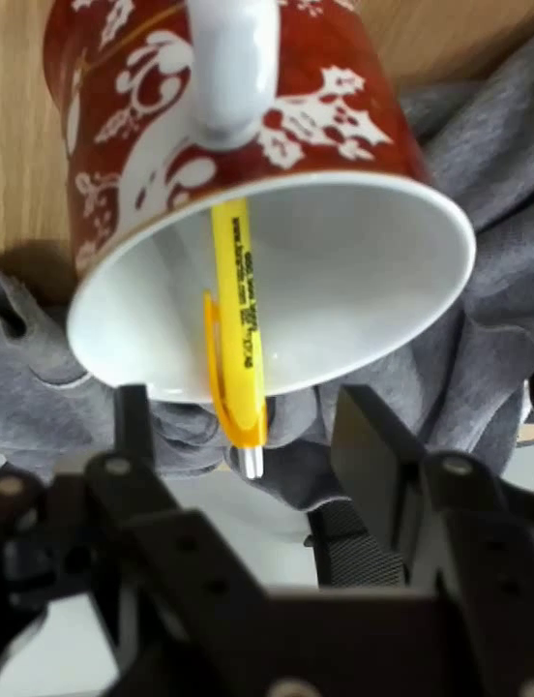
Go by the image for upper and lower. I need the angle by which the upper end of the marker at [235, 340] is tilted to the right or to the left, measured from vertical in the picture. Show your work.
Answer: Ends: upper [226, 201]; lower [244, 479]
Result: To the left by 4 degrees.
